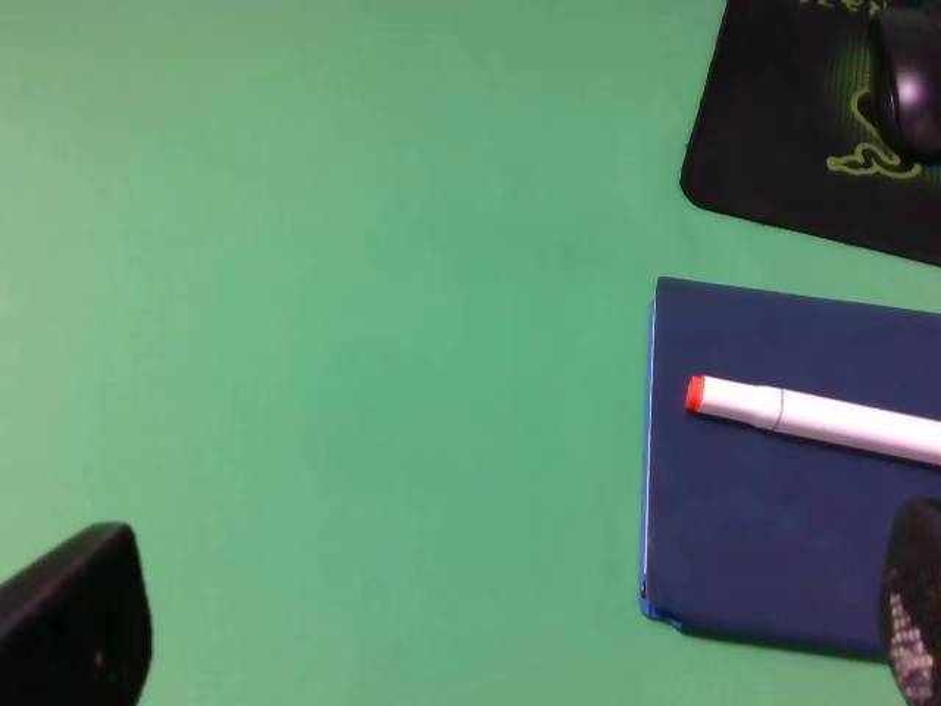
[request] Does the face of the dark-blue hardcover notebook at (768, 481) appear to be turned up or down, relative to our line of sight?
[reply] up
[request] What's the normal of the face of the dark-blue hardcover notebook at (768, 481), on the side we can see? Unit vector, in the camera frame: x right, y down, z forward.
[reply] (0.01, -0.48, -0.88)
